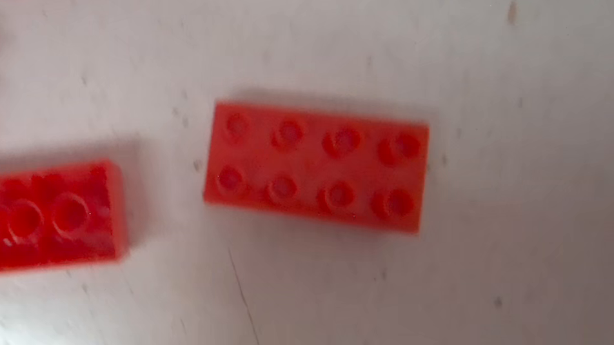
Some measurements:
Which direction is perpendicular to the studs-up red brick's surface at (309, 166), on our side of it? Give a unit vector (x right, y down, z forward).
(0.21, -0.09, -0.97)

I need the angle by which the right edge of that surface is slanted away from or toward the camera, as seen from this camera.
12° away

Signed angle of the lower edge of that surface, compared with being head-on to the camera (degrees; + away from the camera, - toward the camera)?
-6

